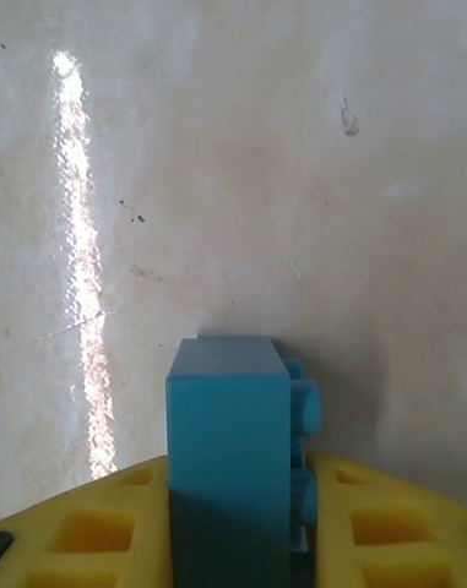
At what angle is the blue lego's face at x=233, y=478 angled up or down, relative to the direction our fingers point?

20 deg up

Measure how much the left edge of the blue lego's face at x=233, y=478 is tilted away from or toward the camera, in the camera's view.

7 deg away

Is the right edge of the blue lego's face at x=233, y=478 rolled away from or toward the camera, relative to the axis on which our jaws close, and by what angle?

7 deg toward

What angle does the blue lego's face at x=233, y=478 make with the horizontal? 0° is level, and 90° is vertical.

2 deg

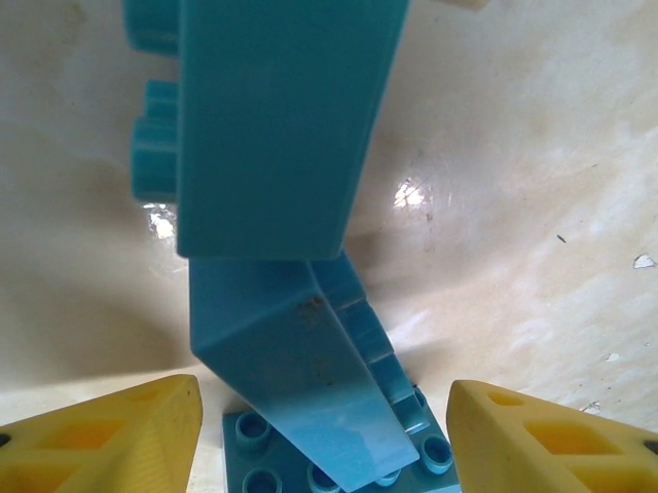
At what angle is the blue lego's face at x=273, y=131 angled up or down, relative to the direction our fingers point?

11 deg down

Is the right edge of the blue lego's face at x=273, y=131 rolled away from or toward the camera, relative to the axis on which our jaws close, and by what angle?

12 deg away

